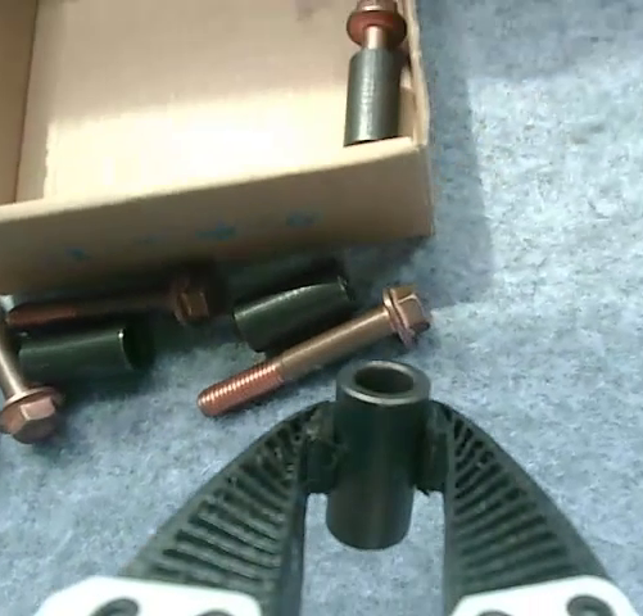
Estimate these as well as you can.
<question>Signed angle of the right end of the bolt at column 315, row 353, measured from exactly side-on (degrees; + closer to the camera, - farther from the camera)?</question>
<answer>18</answer>
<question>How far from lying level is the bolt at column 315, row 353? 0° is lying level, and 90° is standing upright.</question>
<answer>7 deg</answer>
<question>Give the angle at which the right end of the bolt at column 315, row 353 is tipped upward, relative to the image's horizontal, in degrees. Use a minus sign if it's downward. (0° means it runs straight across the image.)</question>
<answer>25</answer>
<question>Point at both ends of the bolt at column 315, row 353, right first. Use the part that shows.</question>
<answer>column 422, row 302 and column 200, row 408</answer>
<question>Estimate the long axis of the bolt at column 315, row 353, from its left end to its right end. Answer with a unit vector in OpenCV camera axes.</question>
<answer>x=0.87, y=-0.43, z=-0.26</answer>
